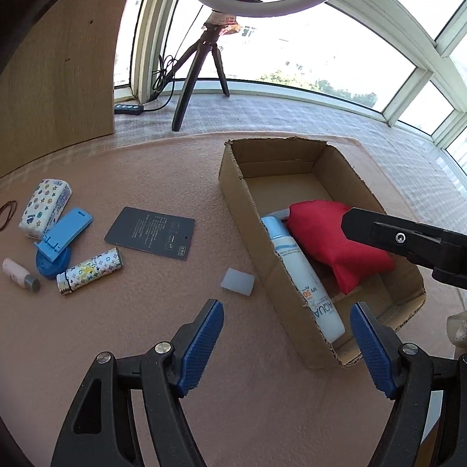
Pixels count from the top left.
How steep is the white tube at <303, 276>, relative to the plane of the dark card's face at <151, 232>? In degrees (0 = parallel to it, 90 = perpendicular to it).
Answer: 1°
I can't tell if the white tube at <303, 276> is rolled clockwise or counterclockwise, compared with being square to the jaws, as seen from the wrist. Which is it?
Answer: CCW
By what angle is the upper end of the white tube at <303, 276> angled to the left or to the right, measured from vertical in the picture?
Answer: 30° left
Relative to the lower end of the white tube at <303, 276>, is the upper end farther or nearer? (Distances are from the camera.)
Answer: Farther
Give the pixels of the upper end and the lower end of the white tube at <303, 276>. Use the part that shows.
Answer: <267, 214> and <340, 337>
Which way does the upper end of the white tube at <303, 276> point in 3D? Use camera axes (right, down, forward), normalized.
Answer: x=-0.39, y=-0.80, z=0.44
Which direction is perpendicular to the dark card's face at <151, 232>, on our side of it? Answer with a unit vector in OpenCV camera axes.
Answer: x=0.17, y=-0.52, z=-0.83
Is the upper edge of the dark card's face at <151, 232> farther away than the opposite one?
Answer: Yes
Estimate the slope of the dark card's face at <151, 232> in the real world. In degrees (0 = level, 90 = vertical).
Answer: 1°
